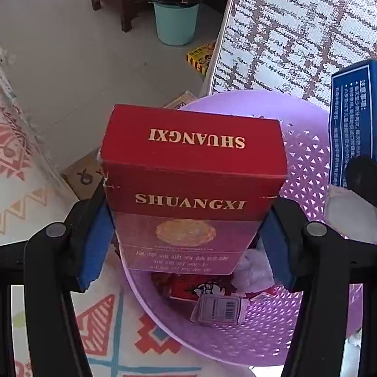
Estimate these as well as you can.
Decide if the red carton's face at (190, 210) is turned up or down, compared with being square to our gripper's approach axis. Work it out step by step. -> Normal (right, down, forward): [-0.03, 0.82, -0.57]
Fingers: [-0.02, -0.54, 0.84]
Result: Down.
